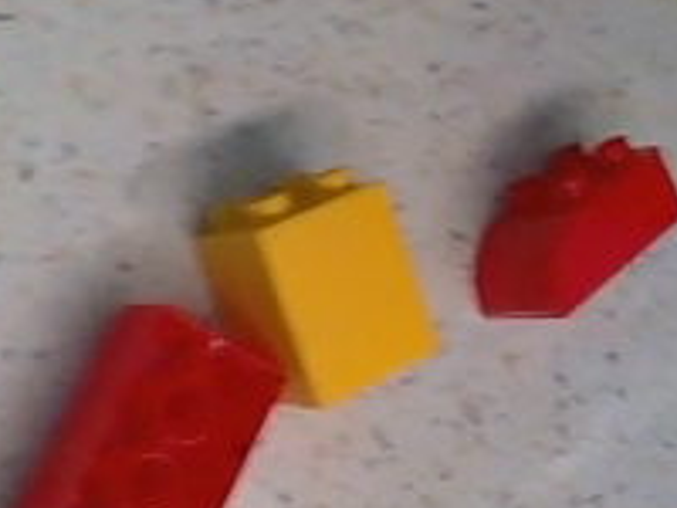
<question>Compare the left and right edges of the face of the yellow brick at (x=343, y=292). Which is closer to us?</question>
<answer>the left edge</answer>
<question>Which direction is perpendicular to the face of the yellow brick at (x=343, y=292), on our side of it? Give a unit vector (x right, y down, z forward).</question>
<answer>[0.49, -0.04, -0.87]</answer>
